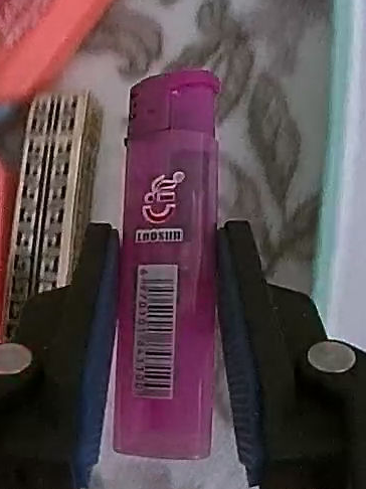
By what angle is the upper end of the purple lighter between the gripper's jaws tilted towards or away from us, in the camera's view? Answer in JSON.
{"direction": "away", "degrees": 5}
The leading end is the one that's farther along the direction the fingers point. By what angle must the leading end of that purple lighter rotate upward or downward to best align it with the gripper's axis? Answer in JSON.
{"turn": "down", "degrees": 54}
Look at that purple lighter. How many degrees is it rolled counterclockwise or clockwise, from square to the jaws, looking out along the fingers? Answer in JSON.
{"direction": "CW", "degrees": 3}
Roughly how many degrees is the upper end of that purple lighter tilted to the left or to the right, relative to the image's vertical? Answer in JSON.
{"direction": "right", "degrees": 2}
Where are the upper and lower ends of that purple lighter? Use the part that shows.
(175, 68) and (159, 459)
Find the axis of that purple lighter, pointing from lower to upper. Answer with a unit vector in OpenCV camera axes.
x=0.03, y=-0.99, z=0.11
